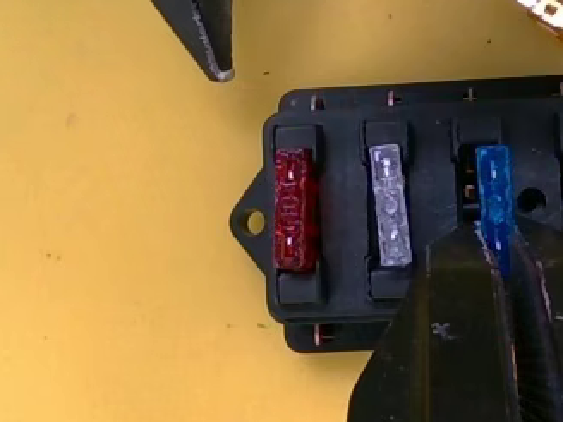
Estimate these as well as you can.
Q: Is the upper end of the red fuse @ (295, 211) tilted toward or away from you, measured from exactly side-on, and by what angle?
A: away by 7°
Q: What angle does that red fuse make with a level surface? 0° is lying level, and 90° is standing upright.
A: 1°
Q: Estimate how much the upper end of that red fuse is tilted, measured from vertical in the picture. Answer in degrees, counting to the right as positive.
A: 0
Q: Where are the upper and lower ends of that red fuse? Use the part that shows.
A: (295, 148) and (296, 274)
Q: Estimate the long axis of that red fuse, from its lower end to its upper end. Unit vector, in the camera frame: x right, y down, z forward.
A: (-0.01, -0.99, 0.12)
